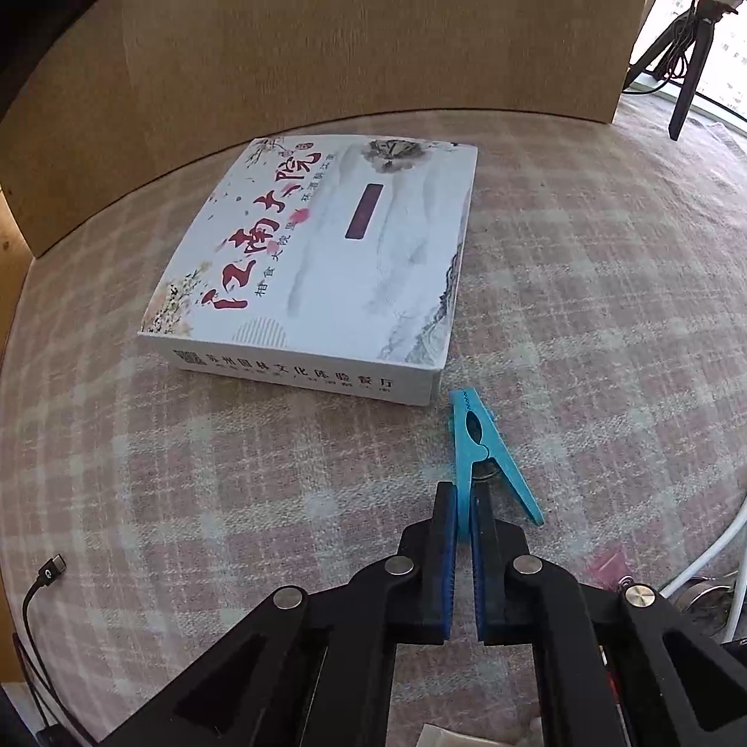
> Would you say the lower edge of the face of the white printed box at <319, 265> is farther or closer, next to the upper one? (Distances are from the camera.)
closer
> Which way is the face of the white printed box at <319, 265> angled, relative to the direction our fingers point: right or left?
right
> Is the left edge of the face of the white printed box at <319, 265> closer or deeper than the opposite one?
deeper
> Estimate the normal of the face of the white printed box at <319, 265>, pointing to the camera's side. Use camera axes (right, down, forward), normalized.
[-0.09, -0.36, -0.93]
